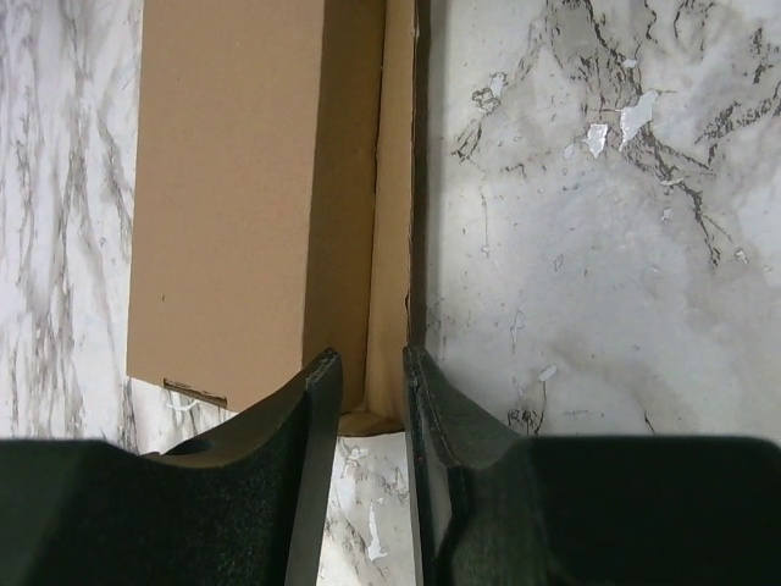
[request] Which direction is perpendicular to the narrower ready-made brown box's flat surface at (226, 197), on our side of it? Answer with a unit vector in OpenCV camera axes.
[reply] (-0.60, -0.03, -0.80)
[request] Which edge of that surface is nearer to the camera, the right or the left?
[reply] right
